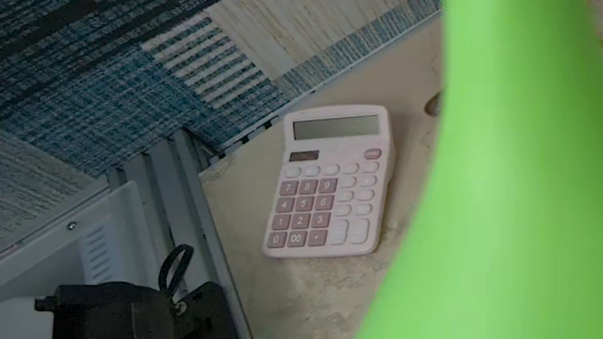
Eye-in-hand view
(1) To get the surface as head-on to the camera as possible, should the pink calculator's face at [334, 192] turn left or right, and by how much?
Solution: turn it 36 degrees right
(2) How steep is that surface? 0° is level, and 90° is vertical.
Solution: 9 degrees
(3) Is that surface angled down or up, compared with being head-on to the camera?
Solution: up
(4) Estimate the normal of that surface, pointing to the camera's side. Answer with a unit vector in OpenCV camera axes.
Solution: (-0.59, -0.36, -0.73)
